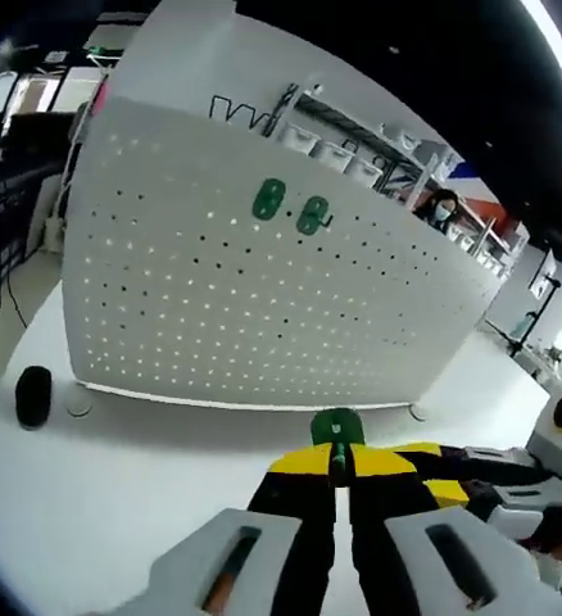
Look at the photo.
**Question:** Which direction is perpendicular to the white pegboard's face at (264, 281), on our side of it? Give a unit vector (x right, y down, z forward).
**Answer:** (0.22, 0.53, -0.82)

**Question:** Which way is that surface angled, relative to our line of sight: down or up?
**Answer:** Down

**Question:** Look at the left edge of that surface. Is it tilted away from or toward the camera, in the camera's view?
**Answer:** Toward

